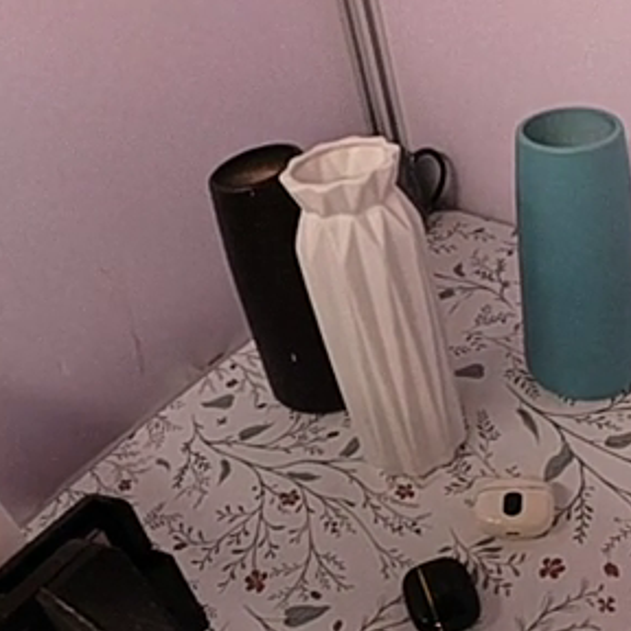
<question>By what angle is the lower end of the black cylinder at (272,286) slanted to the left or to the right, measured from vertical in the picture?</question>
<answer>Right by 15 degrees</answer>
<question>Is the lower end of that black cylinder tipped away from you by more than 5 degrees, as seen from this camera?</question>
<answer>Yes</answer>
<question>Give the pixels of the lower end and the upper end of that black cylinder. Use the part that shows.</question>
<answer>(310,418) and (237,152)</answer>
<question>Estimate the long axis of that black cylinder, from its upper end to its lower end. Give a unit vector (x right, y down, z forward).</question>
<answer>[0.21, 0.83, 0.52]</answer>
